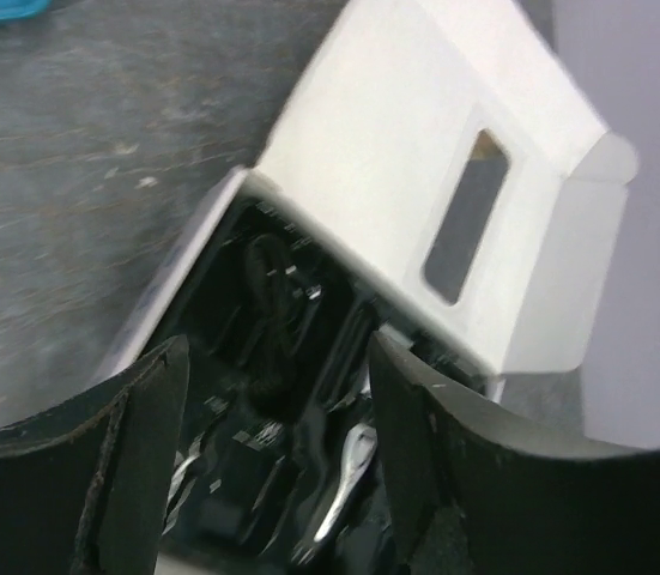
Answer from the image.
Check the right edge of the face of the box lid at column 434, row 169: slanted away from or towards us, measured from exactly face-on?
away
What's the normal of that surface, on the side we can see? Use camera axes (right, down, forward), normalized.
x=0.57, y=-0.06, z=-0.82
